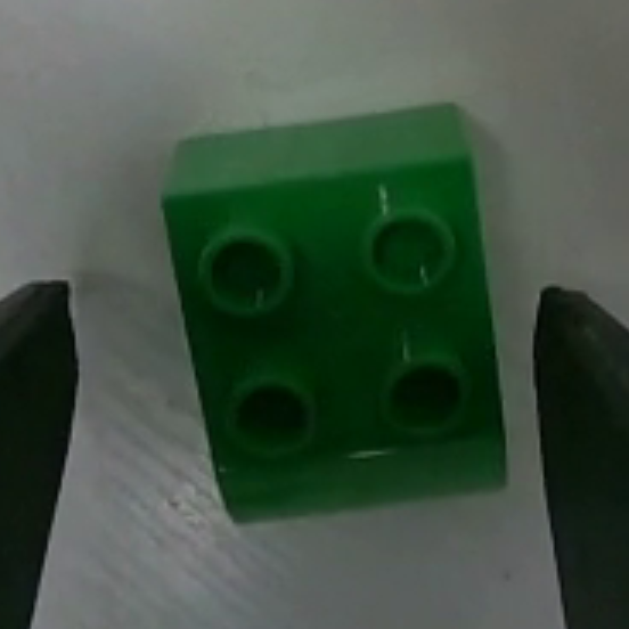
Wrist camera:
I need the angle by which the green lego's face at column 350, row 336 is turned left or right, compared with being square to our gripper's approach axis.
1° right
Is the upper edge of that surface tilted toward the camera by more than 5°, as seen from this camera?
Yes
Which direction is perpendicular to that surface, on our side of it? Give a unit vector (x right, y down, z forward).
[-0.01, 0.42, -0.91]
